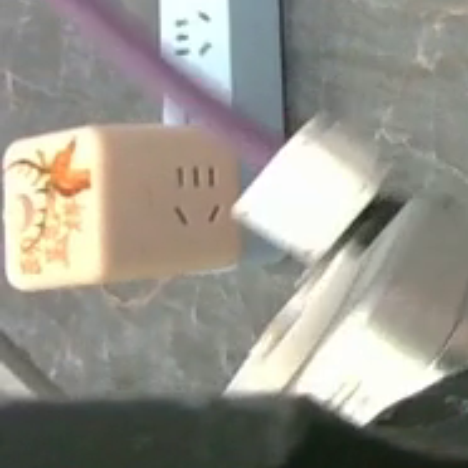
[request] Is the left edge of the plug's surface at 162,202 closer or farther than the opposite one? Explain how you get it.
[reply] Normal (right, down, forward): (0.56, -0.01, -0.83)
Result: Closer
